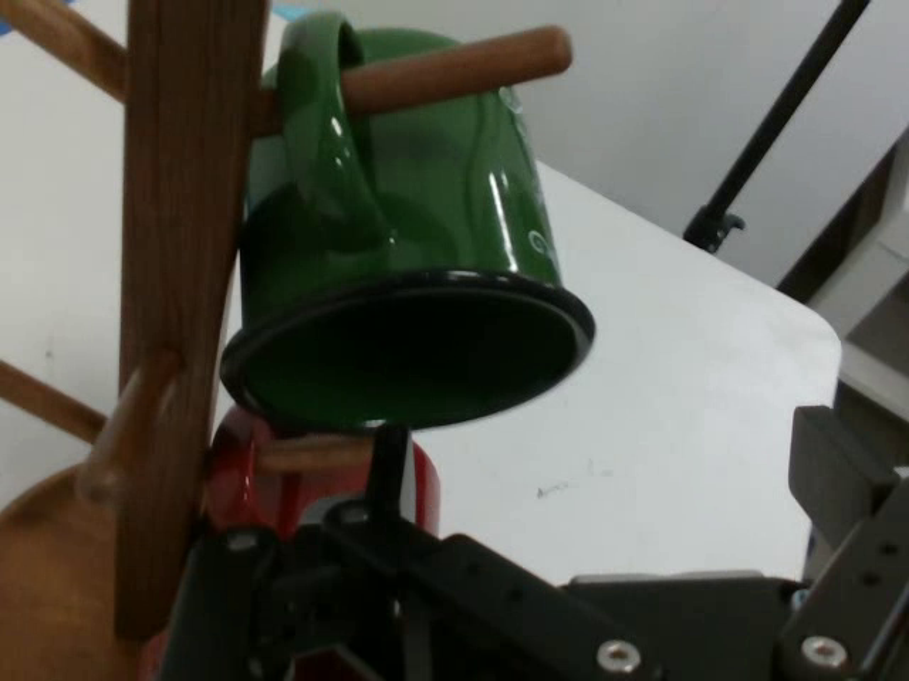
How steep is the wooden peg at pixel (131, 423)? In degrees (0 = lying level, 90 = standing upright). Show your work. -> Ends: lower (92, 500); upper (168, 350)
Axis, upper to lower (right, down, forward): [0.13, 0.35, -0.93]
Up: [0.28, -0.64, -0.71]
Result: 29°
